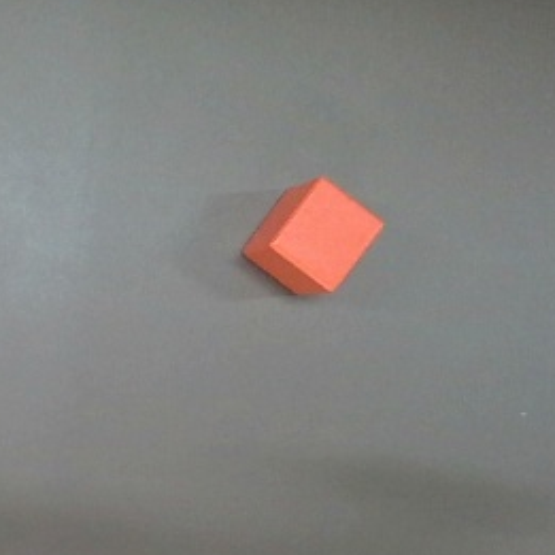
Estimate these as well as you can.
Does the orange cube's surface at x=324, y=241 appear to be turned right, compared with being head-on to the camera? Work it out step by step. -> Normal (right, down, forward): [0.37, -0.02, -0.93]
Result: yes
